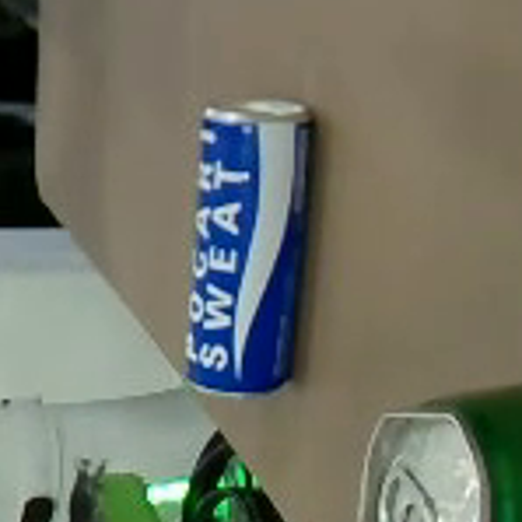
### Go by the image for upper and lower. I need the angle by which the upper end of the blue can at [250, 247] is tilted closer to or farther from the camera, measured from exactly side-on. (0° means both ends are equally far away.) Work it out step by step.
Ends: upper [256, 101]; lower [238, 393]
Axis, lower to upper (right, down, forward): x=0.06, y=-0.98, z=-0.19
Result: 10° closer.

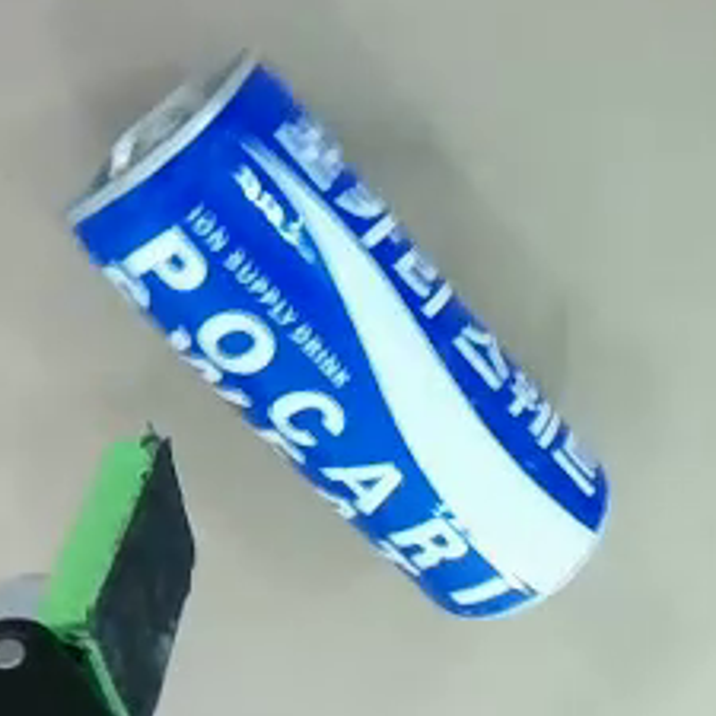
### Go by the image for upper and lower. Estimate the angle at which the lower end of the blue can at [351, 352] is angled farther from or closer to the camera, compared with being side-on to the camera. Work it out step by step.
Ends: lower [560, 585]; upper [151, 111]
Axis, upper to lower (right, down, forward): x=0.60, y=0.70, z=0.40
Result: 25° farther.

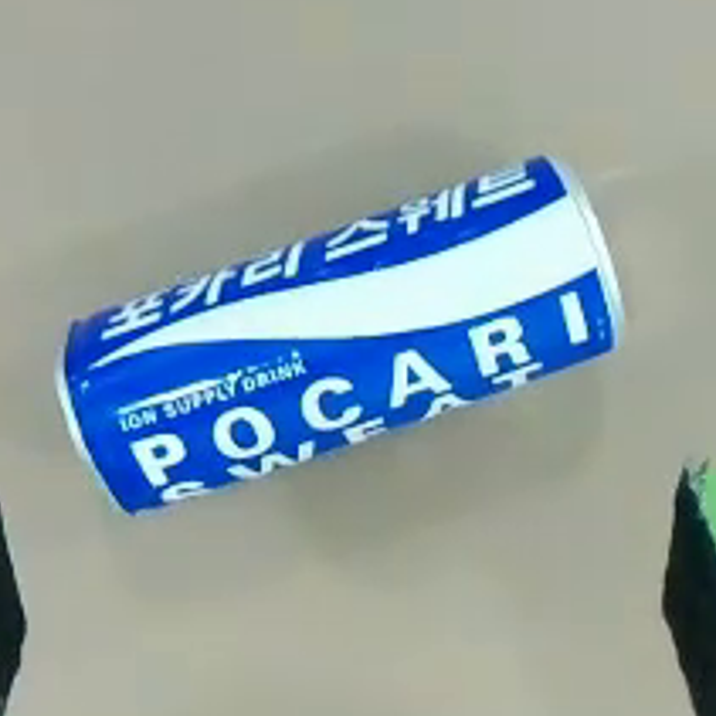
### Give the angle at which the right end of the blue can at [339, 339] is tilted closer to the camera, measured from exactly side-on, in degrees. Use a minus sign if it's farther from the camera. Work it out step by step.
Ends: right [602, 235]; left [73, 437]
Axis, left to right (right, down, forward): x=0.93, y=-0.36, z=-0.05
Result: 3

